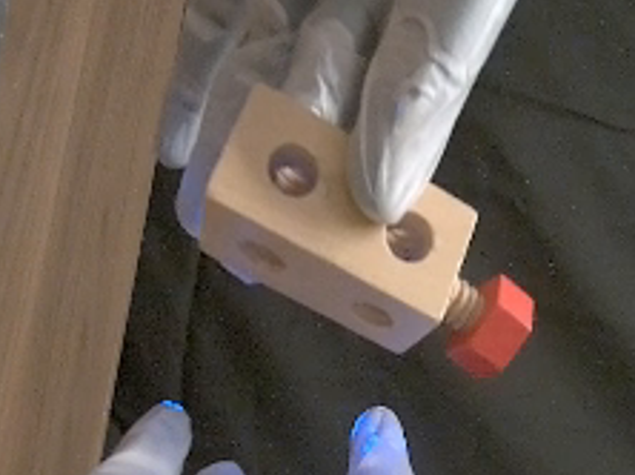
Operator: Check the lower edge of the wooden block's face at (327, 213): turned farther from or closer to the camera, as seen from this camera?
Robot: Closer.
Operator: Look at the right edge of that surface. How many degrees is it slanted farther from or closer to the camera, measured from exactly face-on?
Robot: 11° farther.
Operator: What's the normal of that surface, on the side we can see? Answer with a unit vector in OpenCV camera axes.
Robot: [0.16, -0.37, -0.91]
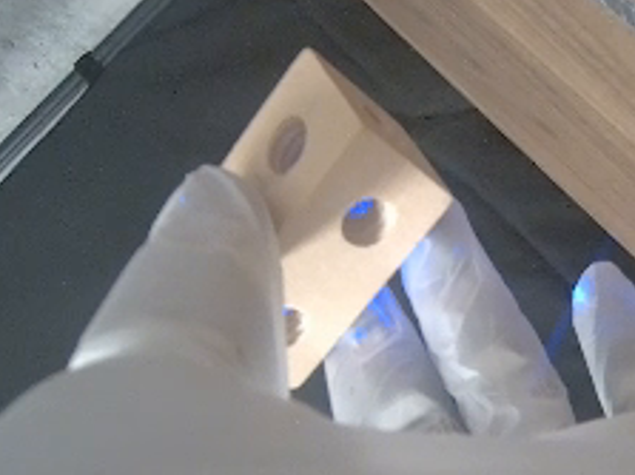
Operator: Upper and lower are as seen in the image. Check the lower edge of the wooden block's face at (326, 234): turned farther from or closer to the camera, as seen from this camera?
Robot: Farther.
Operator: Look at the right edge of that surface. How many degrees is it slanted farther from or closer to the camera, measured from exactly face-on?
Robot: 9° farther.
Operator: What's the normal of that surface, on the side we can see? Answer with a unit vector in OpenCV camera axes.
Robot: [0.13, 0.42, -0.90]
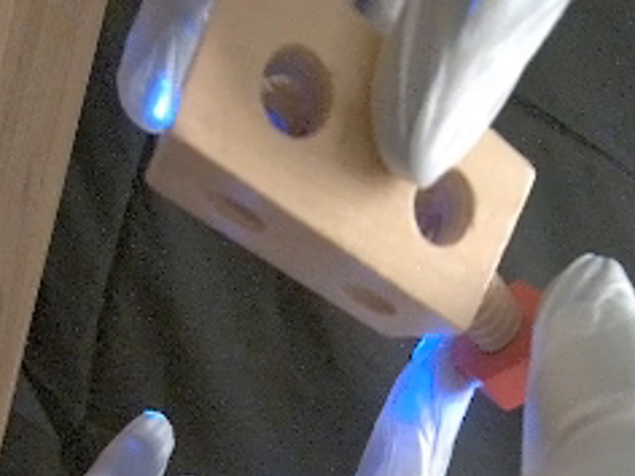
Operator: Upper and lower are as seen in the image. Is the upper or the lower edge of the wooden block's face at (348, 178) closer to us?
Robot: Lower.
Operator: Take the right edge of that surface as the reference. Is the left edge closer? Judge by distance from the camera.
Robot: Yes.
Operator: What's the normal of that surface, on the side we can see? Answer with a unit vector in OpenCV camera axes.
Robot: [0.27, -0.22, -0.94]
